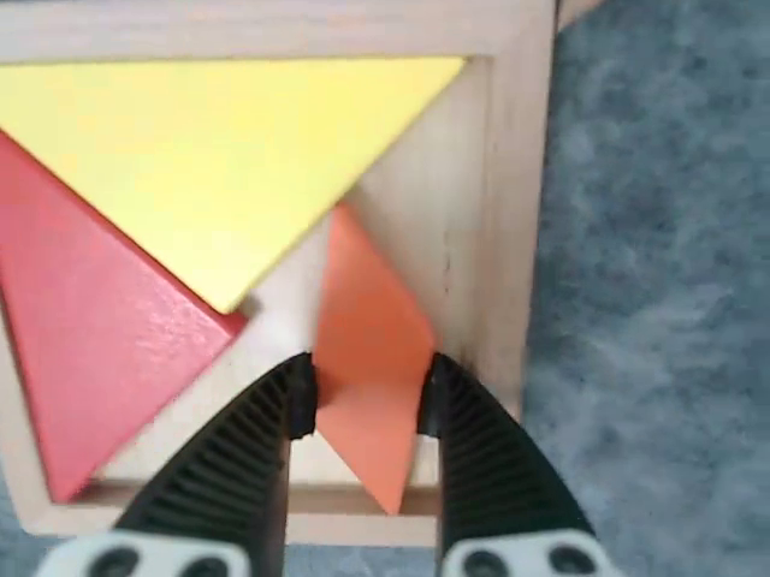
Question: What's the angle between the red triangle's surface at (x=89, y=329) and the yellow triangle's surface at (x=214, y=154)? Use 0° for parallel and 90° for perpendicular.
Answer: 1°

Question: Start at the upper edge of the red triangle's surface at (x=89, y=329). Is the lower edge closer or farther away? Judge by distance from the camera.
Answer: farther away

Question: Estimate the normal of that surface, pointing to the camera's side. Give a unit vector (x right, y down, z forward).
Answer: [-0.05, 0.37, -0.93]

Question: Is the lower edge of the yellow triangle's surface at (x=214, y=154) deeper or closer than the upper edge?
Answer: deeper

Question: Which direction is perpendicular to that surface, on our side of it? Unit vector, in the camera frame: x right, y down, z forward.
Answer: [-0.04, 0.38, -0.92]

